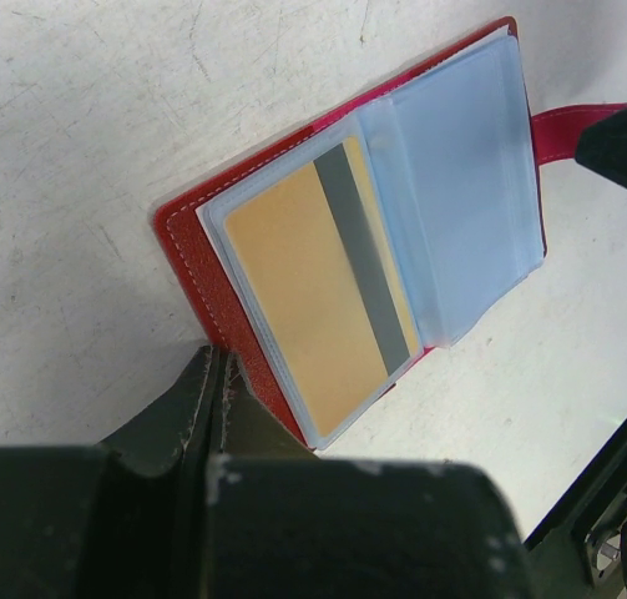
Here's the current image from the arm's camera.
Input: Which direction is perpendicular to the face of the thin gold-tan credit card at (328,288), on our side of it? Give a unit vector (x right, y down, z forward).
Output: (0.61, 0.18, -0.77)
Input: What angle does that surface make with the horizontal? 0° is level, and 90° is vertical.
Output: 2°
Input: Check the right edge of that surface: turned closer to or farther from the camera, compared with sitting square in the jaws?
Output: farther
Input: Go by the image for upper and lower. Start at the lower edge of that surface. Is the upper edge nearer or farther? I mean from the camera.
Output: nearer
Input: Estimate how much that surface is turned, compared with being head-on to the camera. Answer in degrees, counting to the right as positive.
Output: 40
